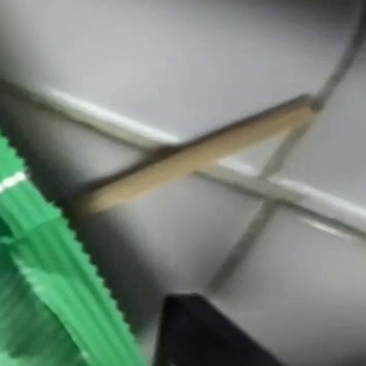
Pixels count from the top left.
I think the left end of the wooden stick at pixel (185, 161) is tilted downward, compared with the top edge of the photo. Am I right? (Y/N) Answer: Y
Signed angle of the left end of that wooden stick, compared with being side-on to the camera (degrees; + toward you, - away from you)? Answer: -2
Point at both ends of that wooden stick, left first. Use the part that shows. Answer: (73, 212) and (312, 103)
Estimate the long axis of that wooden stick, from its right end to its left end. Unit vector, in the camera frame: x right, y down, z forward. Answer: (-0.90, 0.43, 0.05)
